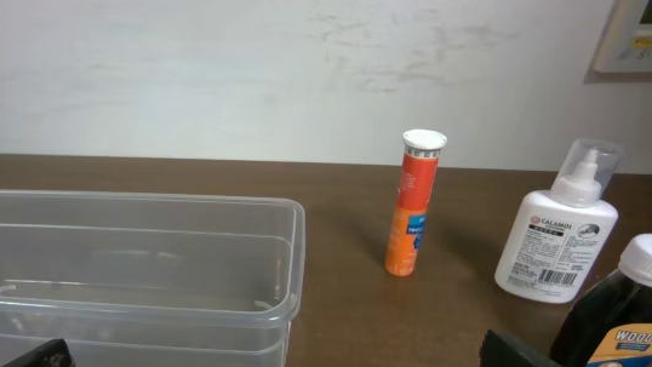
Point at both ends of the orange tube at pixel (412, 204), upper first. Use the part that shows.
(427, 129) and (397, 275)
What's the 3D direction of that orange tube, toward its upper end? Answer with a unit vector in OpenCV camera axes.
[0.05, -0.88, -0.47]
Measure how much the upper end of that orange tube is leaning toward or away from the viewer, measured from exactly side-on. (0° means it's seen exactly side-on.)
toward by 31°
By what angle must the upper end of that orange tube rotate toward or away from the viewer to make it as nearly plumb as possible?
turn it away from the viewer by 2°
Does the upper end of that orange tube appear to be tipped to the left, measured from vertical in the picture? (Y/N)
N
